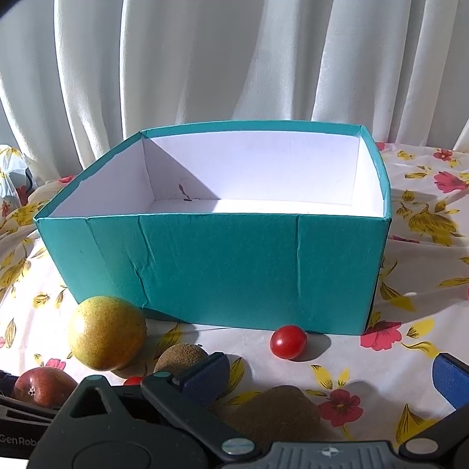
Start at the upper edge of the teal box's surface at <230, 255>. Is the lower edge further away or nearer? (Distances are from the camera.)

Further away

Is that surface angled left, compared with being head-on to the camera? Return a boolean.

True

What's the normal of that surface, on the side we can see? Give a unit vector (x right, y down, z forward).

[-0.23, 0.59, -0.78]

